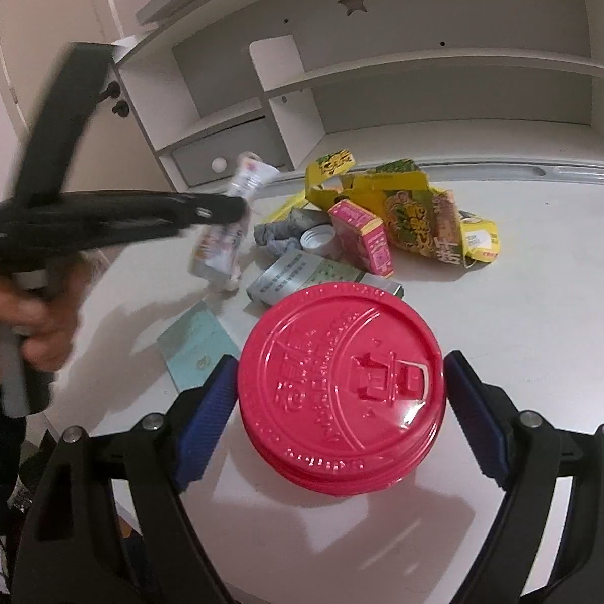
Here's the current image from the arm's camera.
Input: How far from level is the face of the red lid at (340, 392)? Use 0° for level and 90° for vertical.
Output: 15 degrees
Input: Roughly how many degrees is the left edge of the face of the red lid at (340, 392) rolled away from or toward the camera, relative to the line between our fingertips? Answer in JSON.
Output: {"direction": "away", "degrees": 1}
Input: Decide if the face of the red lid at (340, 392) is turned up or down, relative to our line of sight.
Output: up
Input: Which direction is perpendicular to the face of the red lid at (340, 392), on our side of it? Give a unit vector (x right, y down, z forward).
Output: x=-0.11, y=-0.59, z=-0.80
